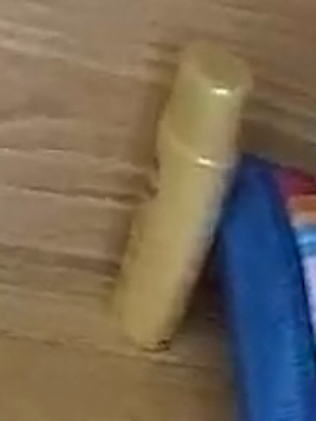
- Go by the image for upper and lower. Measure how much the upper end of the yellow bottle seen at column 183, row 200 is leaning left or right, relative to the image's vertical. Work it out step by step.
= Ends: upper column 223, row 50; lower column 137, row 349
Result: 16° right
